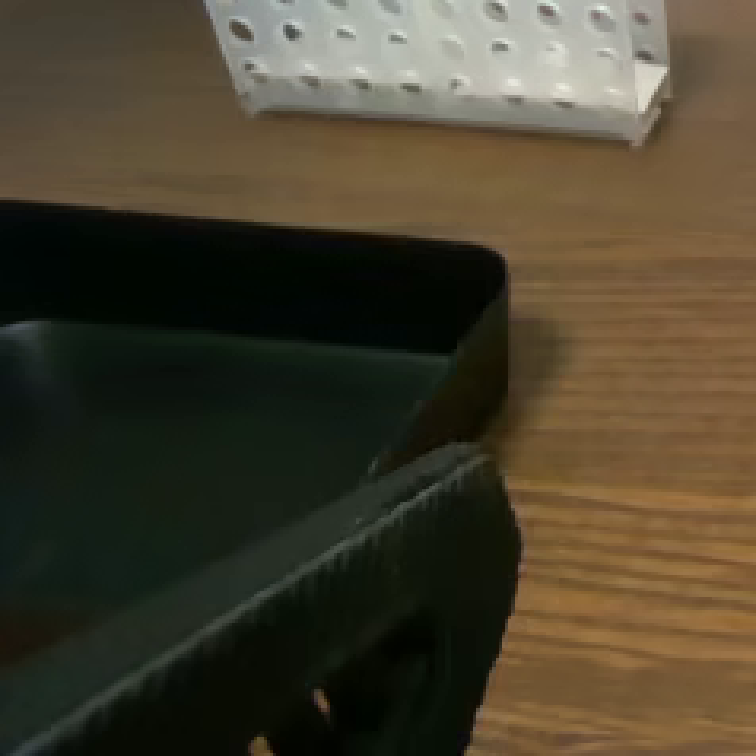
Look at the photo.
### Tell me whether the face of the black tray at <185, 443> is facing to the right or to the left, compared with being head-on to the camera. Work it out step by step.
Normal (right, down, forward): [-0.25, -0.72, -0.65]
Result: Left

